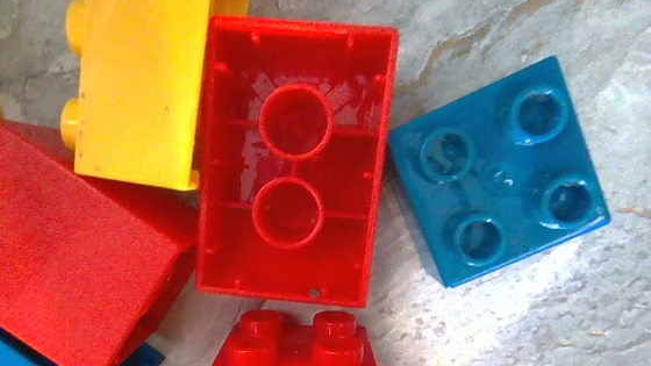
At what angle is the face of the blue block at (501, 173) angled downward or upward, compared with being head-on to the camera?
1° upward
